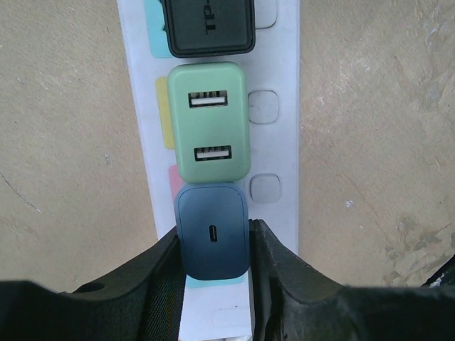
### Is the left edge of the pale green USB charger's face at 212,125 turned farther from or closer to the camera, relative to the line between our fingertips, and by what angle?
3 deg closer

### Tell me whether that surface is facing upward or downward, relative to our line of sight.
down

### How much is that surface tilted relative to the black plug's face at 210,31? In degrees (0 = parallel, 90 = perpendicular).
4 deg

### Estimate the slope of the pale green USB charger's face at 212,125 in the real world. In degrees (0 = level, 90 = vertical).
2 deg

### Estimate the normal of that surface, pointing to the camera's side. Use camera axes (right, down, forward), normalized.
x=0.02, y=0.32, z=-0.95

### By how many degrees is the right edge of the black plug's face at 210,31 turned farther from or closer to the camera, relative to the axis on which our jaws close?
3 deg farther

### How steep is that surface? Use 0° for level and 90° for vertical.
3 deg

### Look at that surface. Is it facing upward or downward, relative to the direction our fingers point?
up

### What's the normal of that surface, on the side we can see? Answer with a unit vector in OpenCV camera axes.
x=0.04, y=0.39, z=-0.92

